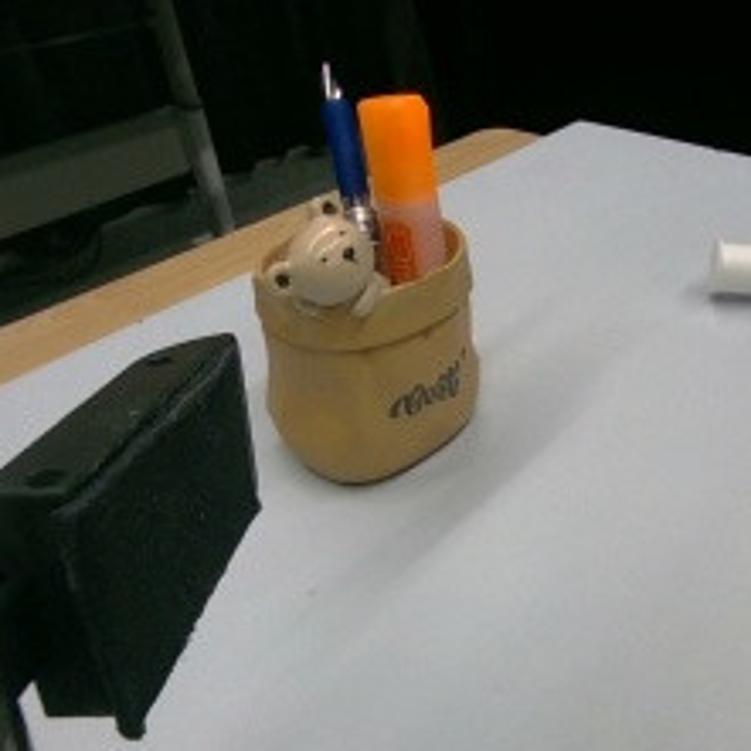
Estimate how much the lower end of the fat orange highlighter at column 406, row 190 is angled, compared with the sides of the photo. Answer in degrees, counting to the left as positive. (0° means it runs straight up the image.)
-9
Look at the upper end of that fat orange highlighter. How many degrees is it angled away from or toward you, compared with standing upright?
Away from me by 14°
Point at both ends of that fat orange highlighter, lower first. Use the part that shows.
column 420, row 280 and column 390, row 95
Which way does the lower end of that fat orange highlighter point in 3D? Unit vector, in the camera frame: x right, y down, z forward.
[0.18, 0.92, 0.35]
